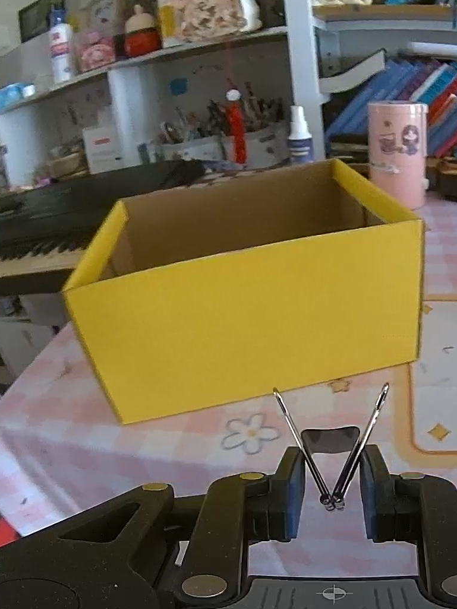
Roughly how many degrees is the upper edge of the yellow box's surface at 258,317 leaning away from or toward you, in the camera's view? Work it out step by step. Normal (right, down, forward): (0.06, 0.49, -0.87)
Result: Toward by 31°.
